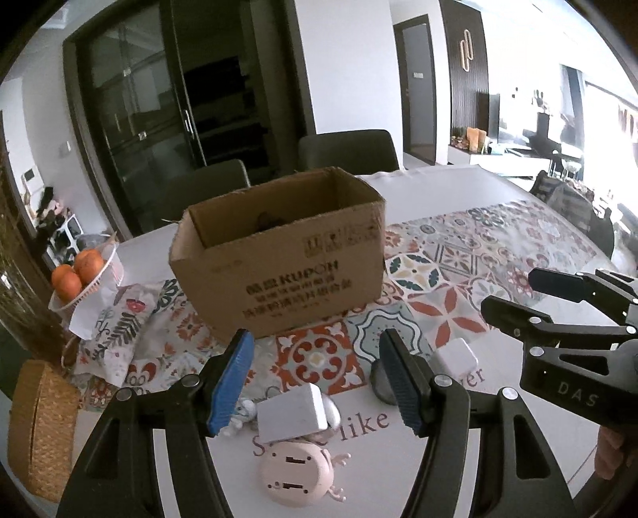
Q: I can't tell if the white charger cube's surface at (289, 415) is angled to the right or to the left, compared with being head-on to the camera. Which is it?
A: Left.
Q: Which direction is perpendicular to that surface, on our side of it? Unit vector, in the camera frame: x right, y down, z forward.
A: (-0.56, -0.54, -0.63)
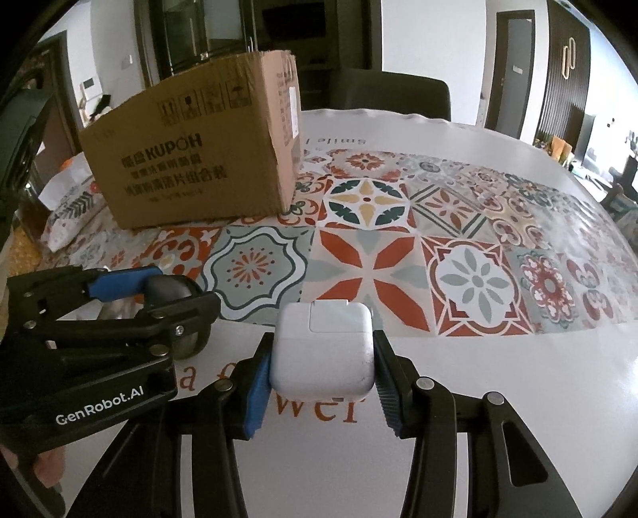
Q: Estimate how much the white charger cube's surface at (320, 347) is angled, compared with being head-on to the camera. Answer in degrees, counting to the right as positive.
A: -5
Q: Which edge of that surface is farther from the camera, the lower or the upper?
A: Upper.
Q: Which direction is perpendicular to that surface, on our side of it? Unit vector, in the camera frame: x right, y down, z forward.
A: (-0.08, -0.65, -0.76)
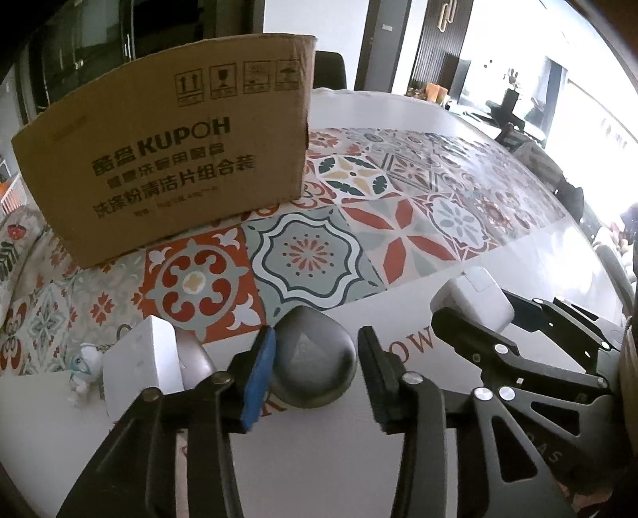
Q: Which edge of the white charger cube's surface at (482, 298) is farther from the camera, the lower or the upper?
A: Upper.
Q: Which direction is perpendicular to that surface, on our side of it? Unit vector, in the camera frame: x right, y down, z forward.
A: (0.14, -0.59, -0.80)
